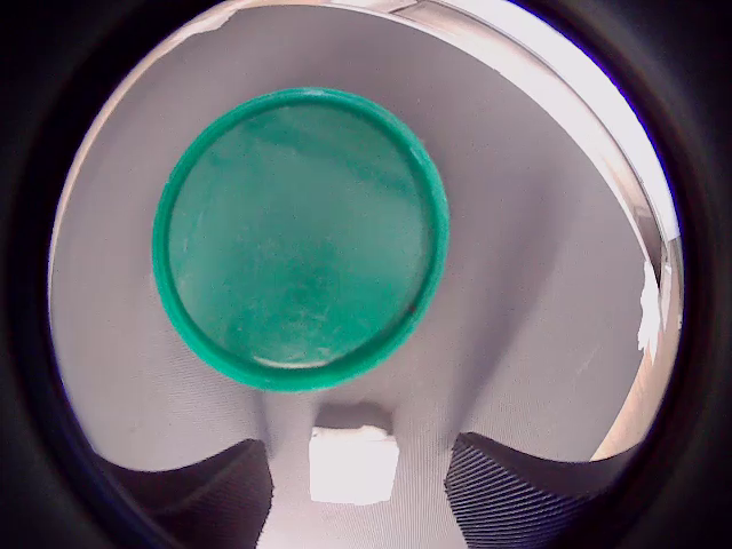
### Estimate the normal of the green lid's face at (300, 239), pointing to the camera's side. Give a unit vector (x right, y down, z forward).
(0.06, -0.04, -1.00)

